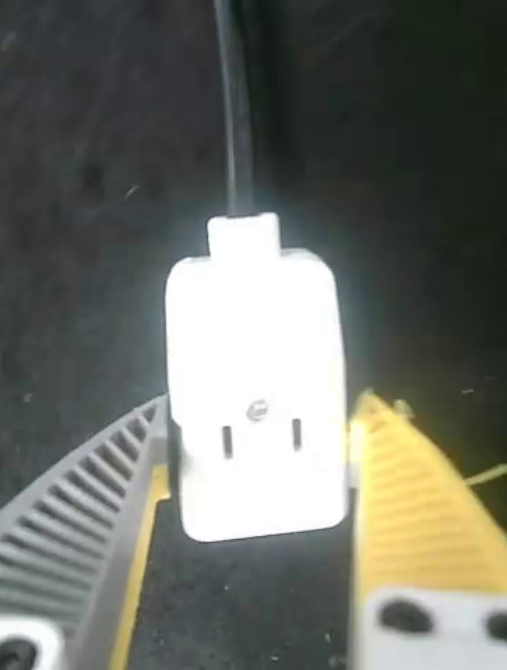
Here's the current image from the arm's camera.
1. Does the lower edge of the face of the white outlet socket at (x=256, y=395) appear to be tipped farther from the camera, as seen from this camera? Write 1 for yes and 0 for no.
1
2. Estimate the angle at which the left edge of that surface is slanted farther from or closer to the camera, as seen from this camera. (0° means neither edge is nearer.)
5 deg closer.
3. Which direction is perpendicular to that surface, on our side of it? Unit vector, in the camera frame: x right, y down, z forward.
(0.08, 0.21, -0.97)
